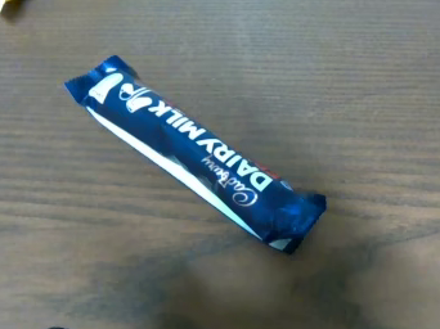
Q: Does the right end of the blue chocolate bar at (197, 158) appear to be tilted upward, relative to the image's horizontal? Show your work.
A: Ends: right (306, 236); left (74, 71)
Result: No.
